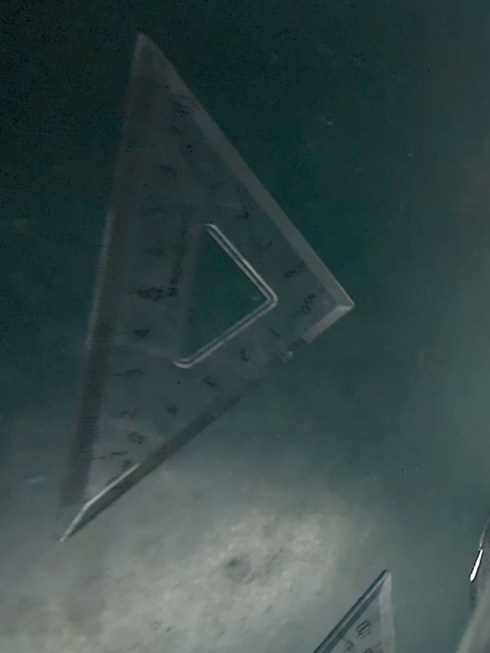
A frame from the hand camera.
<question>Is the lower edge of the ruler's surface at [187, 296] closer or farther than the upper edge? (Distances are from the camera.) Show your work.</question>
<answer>Normal (right, down, forward): (0.30, 0.18, -0.94)
Result: farther</answer>
